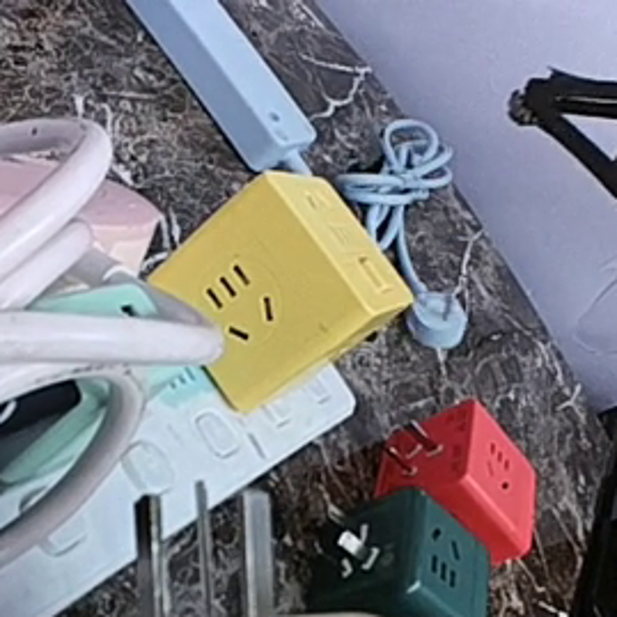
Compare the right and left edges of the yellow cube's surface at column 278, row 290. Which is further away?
the left edge
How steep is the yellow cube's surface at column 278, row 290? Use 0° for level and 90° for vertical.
86°
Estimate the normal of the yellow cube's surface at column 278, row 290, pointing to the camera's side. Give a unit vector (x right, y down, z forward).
x=-0.40, y=0.24, z=-0.88
